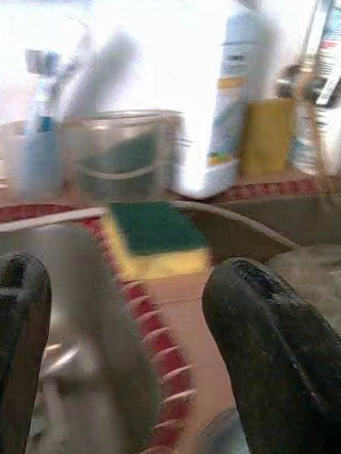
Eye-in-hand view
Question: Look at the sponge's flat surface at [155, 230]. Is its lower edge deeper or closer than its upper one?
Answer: Closer

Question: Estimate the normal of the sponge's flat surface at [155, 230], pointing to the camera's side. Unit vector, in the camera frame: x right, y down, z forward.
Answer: (0.07, -0.87, -0.49)

